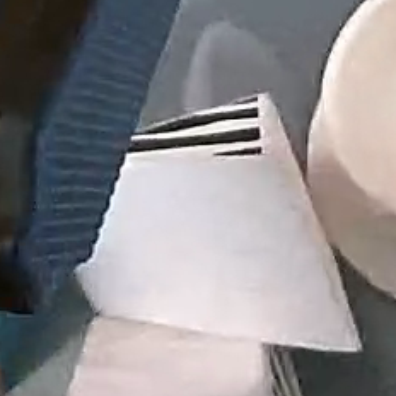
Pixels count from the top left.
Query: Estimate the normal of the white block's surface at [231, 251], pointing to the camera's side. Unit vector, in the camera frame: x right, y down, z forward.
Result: x=-0.72, y=0.16, z=-0.67
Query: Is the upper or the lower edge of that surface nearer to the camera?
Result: the upper edge
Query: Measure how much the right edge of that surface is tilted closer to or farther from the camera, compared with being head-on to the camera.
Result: 46° closer to the camera
